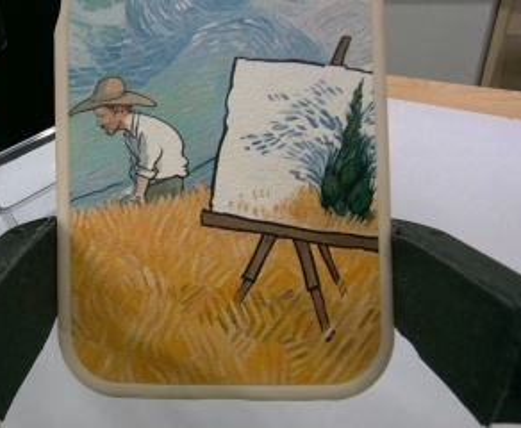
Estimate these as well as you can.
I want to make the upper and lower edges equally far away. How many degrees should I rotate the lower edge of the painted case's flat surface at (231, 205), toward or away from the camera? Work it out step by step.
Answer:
Normal (right, down, forward): x=0.16, y=-0.04, z=-0.99
Result: turn it away from the camera by 3 deg
